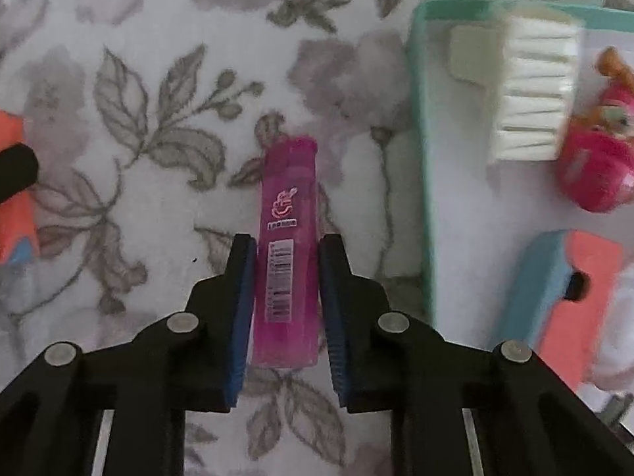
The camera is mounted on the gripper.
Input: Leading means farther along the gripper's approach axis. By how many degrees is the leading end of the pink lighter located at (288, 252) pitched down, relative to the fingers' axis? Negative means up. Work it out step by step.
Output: Ends: upper (290, 136); lower (285, 367)
Axis, lower to upper (right, down, forward): x=-0.02, y=-0.92, z=0.40
Fingers: x=-0.08, y=-0.48, z=0.87
Result: -38
